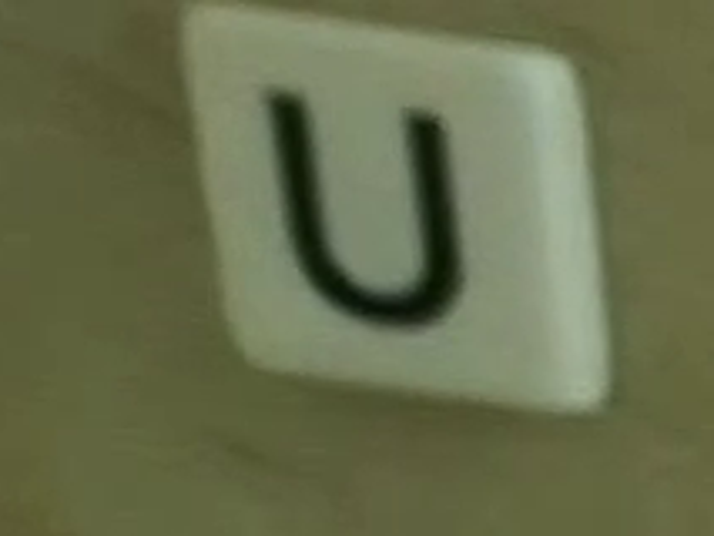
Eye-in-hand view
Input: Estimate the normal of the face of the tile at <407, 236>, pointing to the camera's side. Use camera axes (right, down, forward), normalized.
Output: (-0.47, 0.13, -0.87)
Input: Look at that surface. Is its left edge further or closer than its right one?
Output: further
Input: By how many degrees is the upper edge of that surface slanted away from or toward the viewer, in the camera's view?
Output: toward by 7°
